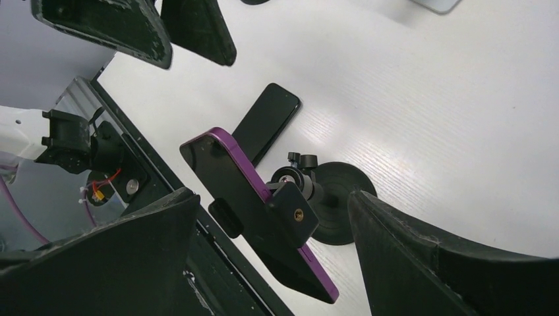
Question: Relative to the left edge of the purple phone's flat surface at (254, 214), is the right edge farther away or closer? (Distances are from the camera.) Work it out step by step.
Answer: Normal (right, down, forward): (-0.59, 0.54, -0.60)
Result: closer

